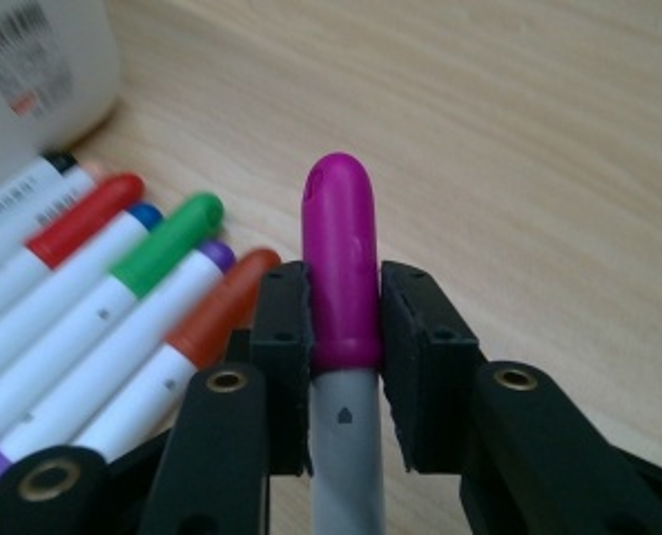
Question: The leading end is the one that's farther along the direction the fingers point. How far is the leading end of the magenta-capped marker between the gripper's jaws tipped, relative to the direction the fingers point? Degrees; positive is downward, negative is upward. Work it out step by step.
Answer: Ends: upper (336, 154); lower (349, 370)
Axis, lower to upper (right, down, forward): x=-0.05, y=-0.92, z=0.38
Fingers: x=-0.06, y=-0.31, z=0.95
Result: -50

